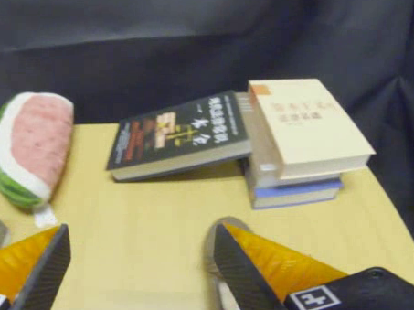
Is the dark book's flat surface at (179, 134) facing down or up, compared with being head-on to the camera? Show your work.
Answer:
Normal (right, down, forward): (-0.28, -0.65, -0.71)
Result: up
